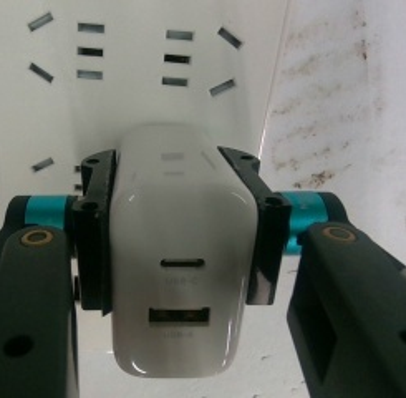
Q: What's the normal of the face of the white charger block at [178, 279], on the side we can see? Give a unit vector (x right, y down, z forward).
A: (0.16, 0.34, -0.93)
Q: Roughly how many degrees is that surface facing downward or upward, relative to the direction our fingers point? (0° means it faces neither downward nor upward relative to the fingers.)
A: 2 degrees down
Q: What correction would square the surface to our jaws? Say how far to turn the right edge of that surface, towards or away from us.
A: Turn it 1 degree away from us
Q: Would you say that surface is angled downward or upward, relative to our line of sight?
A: Down
